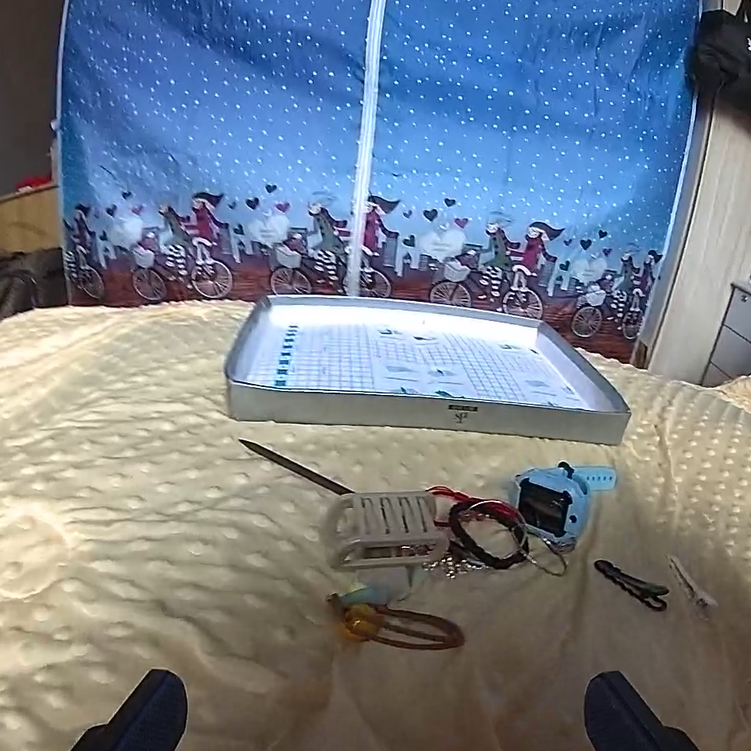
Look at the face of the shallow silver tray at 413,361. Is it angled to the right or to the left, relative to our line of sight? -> right
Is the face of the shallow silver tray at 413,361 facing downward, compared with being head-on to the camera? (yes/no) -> no
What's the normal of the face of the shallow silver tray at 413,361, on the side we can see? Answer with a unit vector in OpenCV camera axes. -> x=0.11, y=-0.89, z=-0.44
